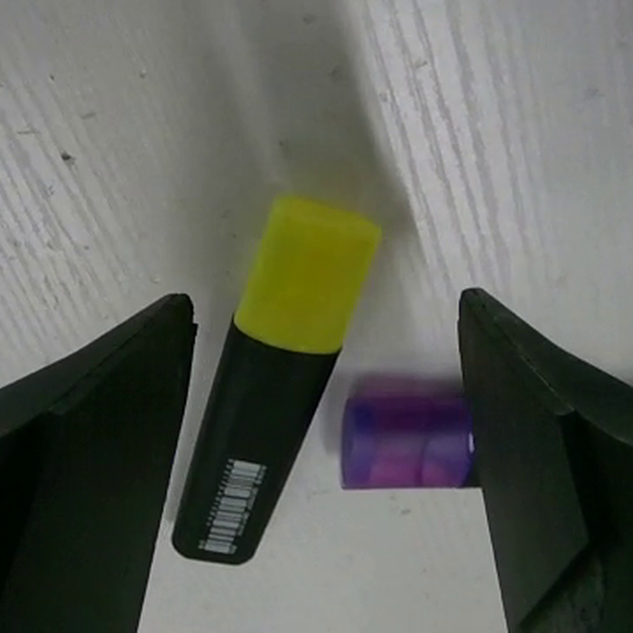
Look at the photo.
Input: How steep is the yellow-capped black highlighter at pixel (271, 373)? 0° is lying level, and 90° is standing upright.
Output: 1°
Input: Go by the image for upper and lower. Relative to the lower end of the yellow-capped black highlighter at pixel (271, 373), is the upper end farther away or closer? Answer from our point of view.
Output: closer
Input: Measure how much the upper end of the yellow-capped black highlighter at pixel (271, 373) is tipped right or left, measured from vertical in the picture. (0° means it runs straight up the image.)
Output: right by 20°
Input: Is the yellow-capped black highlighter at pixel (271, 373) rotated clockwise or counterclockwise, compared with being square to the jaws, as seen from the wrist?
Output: clockwise
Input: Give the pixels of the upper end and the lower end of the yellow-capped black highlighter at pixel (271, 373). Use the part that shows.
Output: (333, 206) and (201, 561)
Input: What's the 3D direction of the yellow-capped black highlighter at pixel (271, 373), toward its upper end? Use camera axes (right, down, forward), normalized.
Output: (0.32, -0.83, -0.46)
